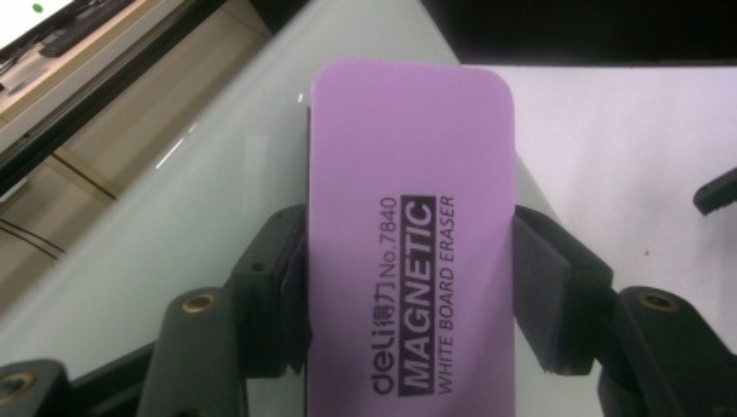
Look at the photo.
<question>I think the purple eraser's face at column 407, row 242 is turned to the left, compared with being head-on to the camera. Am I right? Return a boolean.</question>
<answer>false</answer>
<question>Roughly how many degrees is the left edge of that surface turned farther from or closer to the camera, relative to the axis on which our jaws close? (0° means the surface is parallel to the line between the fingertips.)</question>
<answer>7 deg closer</answer>
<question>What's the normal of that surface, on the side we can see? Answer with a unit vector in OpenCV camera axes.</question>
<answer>(0.12, -0.06, -0.99)</answer>
